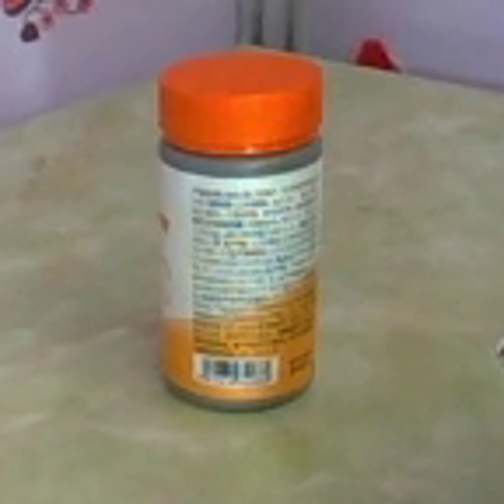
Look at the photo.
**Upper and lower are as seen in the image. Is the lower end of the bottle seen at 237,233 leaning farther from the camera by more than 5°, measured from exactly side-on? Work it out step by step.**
Ends: lower 229,408; upper 245,50
Axis, upper to lower (right, down, forward): (-0.04, 0.93, 0.36)
Result: yes

